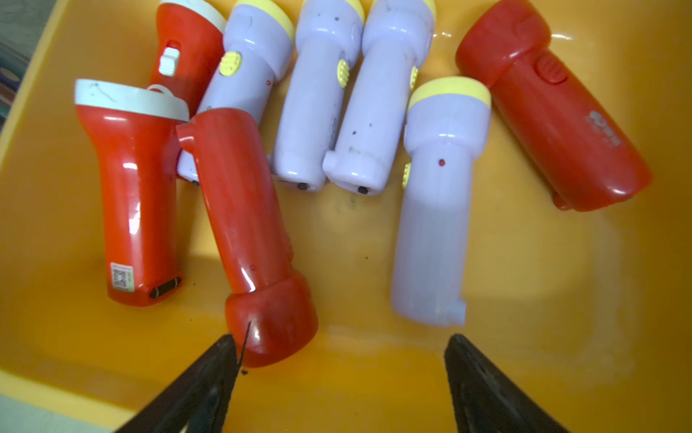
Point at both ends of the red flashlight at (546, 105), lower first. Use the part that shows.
(610, 205) and (486, 12)
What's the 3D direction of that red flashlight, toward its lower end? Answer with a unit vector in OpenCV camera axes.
x=0.43, y=0.89, z=-0.14
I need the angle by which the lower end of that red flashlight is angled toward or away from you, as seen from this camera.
Toward me by 8°
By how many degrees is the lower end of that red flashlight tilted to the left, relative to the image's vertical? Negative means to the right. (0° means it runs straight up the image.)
-33
